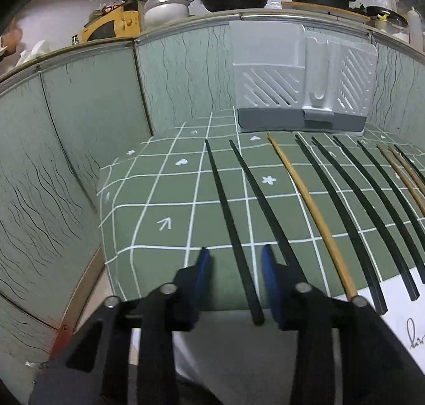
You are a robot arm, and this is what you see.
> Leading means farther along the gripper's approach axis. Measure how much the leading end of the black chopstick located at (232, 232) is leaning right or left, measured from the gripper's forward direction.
Left by 15°.
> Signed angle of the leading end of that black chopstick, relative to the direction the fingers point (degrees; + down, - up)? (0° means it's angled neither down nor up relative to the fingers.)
-29
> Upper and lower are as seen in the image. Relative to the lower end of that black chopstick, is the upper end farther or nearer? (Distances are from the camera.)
Farther.
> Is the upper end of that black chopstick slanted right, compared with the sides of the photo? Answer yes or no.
No.
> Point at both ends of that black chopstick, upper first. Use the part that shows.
(206, 139) and (260, 324)
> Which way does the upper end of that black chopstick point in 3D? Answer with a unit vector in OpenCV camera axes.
(-0.15, -0.66, 0.73)
